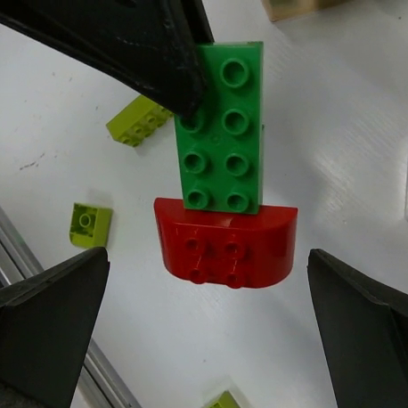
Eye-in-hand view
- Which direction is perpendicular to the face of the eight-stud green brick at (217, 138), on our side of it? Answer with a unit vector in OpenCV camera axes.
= [-0.20, 0.48, -0.85]
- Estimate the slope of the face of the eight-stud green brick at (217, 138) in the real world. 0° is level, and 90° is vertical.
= 33 deg.
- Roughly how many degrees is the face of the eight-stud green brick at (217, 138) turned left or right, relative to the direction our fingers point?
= Left by 10 deg.
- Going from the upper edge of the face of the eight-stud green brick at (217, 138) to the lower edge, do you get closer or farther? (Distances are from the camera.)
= Farther.
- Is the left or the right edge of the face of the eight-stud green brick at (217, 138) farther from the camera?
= The left edge.
